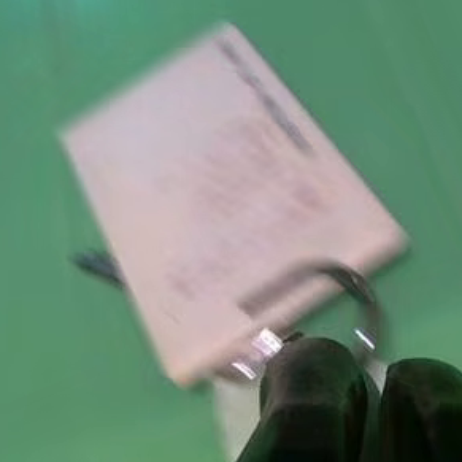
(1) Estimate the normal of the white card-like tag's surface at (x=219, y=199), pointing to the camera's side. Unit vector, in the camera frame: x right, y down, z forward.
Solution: x=-0.39, y=-0.48, z=-0.79
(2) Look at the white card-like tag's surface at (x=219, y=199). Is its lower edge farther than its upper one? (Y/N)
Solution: N
